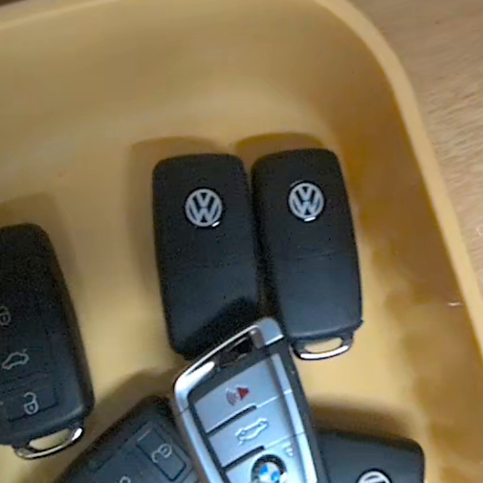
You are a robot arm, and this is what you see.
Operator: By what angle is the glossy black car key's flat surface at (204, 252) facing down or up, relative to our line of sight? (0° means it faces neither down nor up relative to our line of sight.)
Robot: 4 degrees up
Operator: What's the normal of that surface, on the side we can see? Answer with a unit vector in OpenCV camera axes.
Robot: (0.04, -0.09, -1.00)
